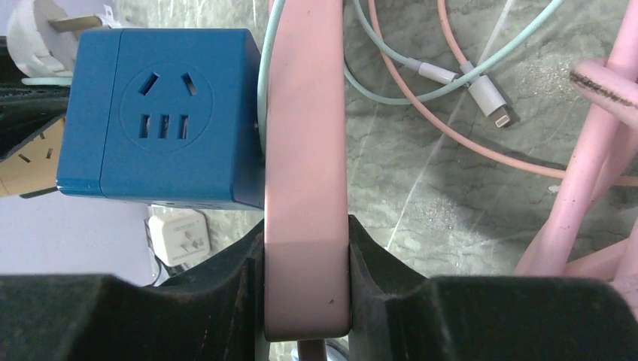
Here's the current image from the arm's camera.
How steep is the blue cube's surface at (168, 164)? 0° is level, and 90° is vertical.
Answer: 51 degrees
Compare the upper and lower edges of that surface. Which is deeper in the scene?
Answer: Upper
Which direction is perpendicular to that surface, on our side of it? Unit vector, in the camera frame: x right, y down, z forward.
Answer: x=-0.07, y=-0.13, z=-0.99
